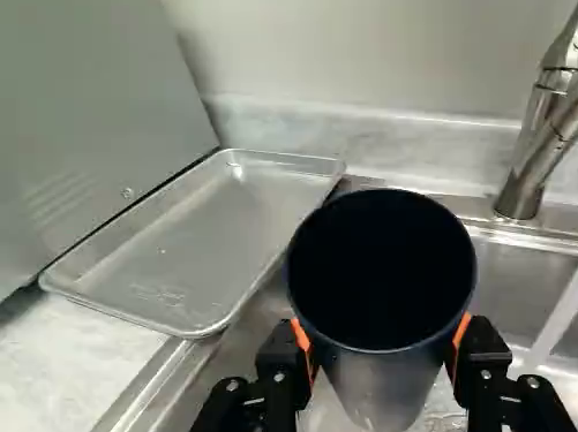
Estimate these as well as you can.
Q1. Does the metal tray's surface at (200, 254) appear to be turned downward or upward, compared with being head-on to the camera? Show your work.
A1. Normal (right, down, forward): x=-0.22, y=-0.81, z=-0.55
Result: up

